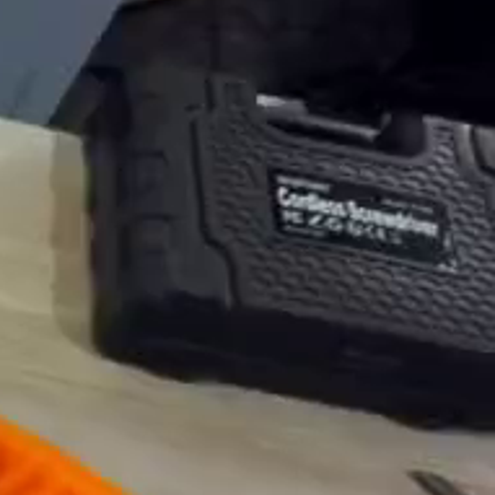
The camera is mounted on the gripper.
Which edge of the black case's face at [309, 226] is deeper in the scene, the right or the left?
the right edge
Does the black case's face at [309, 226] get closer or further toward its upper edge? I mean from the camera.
further
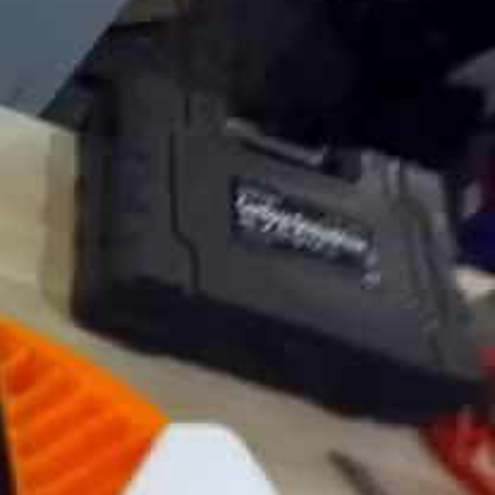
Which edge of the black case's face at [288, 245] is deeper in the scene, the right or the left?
the right edge
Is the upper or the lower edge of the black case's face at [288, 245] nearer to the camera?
the lower edge
